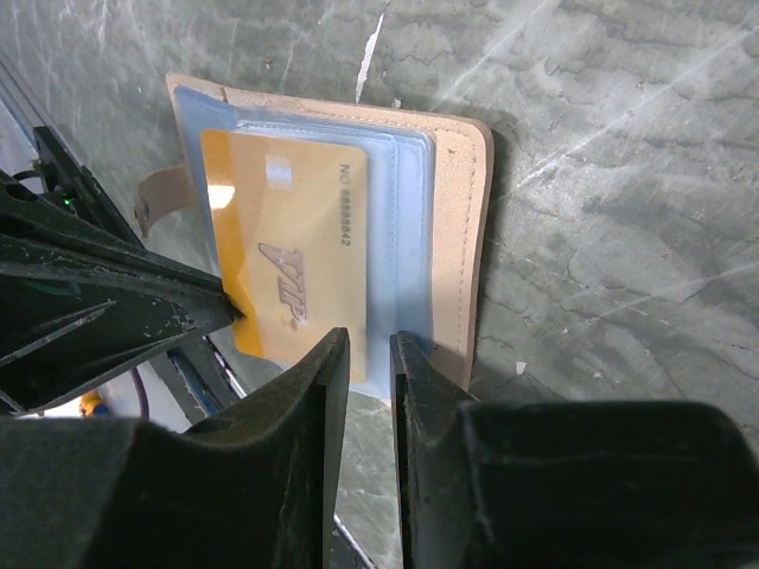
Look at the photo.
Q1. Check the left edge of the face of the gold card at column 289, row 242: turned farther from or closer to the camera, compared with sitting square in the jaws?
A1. farther

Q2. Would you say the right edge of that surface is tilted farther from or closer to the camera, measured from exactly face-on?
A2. closer

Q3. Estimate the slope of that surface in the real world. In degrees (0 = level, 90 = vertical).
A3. 24°

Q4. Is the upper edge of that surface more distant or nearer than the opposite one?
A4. nearer

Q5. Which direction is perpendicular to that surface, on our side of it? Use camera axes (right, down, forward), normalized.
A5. [-0.35, 0.49, -0.80]

